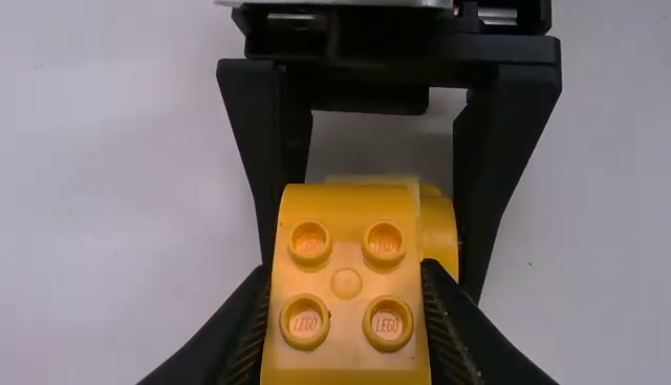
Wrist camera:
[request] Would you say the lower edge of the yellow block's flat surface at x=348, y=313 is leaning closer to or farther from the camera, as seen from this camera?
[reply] Closer.
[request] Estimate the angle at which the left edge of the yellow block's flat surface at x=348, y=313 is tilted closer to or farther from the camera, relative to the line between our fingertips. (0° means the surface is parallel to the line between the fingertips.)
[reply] Closer by 1°.
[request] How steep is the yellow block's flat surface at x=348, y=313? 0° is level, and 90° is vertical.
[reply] 9°.
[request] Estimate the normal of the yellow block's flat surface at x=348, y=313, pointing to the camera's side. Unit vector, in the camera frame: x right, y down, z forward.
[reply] x=-0.01, y=-0.42, z=-0.91
